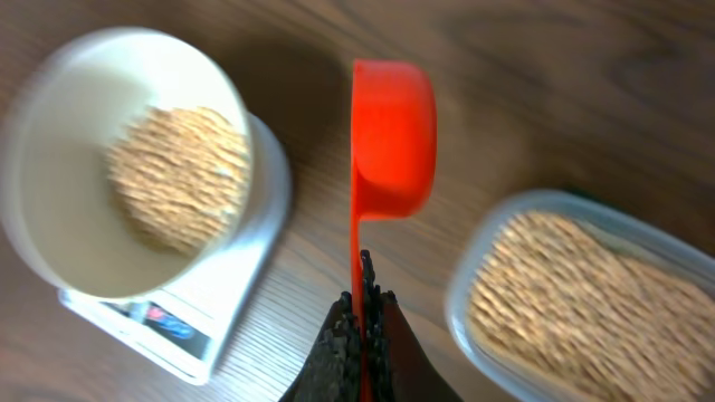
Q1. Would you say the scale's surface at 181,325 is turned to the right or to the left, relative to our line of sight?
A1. To the left

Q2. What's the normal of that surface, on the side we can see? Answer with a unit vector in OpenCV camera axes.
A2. [-0.17, 0.04, -0.98]

